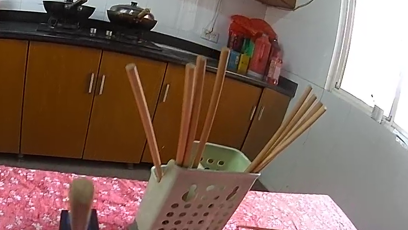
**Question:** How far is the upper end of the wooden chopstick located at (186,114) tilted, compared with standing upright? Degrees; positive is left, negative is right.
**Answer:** 9

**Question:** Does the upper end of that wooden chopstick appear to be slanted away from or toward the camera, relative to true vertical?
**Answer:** Toward the camera

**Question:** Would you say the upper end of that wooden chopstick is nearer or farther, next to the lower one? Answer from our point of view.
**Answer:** Nearer

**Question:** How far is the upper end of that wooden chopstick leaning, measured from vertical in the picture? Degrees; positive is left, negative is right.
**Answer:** -8

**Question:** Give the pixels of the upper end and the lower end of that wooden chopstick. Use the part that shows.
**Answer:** (191,63) and (178,165)

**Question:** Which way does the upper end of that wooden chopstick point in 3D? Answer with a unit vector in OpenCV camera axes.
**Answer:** [0.16, -0.74, -0.65]

